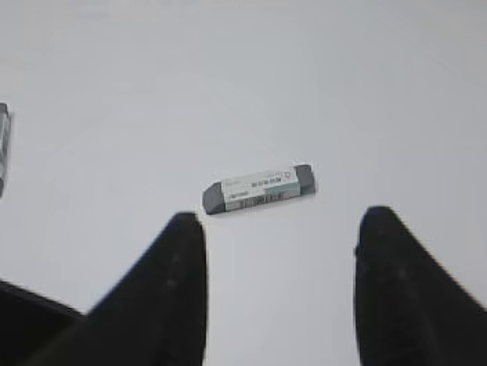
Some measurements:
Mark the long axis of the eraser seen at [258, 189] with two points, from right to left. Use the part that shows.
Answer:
[314, 178] and [202, 201]
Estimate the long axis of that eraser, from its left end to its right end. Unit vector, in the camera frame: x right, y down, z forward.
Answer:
x=0.98, y=-0.20, z=0.07
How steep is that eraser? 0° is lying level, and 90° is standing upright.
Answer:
0 degrees
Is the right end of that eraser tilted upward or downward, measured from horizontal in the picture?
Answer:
Upward
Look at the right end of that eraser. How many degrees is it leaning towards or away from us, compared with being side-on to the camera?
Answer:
Away from us by 5 degrees
